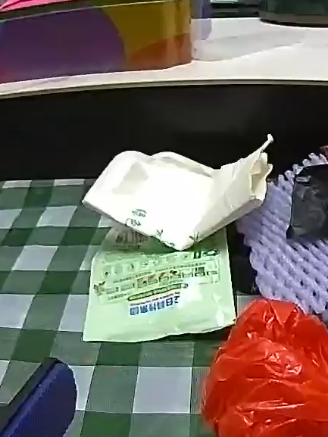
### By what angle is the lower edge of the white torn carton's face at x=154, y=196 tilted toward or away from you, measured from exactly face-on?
toward by 34°

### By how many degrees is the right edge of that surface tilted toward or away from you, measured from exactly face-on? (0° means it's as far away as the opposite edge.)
away by 2°

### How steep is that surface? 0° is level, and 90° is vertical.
32°

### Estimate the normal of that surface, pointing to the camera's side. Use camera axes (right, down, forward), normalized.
x=0.05, y=-0.52, z=-0.85

